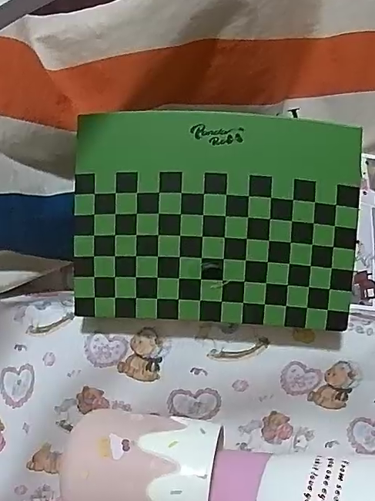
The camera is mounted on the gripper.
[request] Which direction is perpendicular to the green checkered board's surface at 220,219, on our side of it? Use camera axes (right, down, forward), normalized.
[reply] x=-0.07, y=0.06, z=-1.00
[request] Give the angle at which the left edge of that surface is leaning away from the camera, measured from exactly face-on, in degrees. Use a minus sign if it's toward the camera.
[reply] 0
